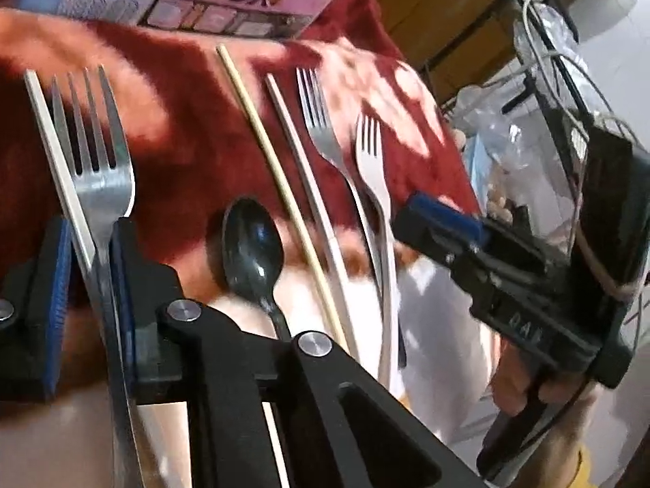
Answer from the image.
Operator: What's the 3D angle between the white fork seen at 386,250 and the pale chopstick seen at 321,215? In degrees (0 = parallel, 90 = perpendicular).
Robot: 20°
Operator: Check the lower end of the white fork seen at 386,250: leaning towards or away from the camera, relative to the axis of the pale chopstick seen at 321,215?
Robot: Towards
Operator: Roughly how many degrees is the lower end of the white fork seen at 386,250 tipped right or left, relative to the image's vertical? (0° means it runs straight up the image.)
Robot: 6° right
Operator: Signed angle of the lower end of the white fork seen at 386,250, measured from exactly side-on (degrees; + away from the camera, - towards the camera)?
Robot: -17
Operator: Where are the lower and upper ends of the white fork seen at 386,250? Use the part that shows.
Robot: 390,388 and 361,113
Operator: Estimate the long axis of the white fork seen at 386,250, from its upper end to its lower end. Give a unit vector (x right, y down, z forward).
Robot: (0.10, 0.95, -0.31)
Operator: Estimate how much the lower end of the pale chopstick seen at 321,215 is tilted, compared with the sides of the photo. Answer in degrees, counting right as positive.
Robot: 17
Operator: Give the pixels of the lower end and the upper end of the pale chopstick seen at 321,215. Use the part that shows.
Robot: 357,359 and 268,74
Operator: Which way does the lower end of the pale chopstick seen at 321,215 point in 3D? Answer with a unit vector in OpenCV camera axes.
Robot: (0.32, 0.95, -0.04)
